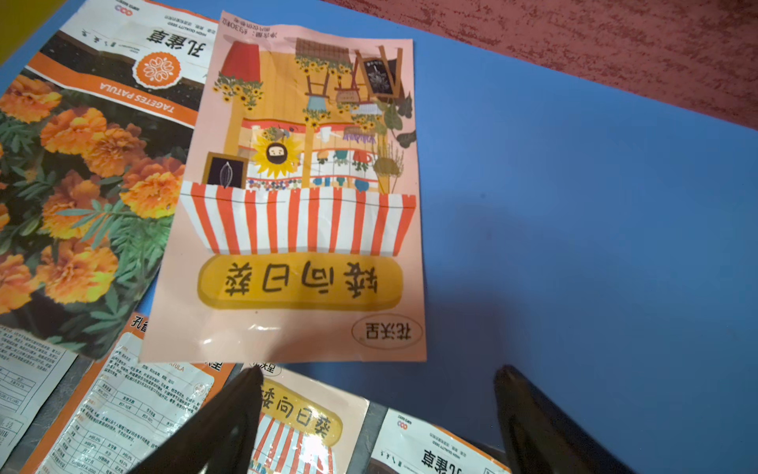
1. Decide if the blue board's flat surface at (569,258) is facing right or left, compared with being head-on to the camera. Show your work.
Normal (right, down, forward): (0.07, -0.30, -0.95)
Result: right
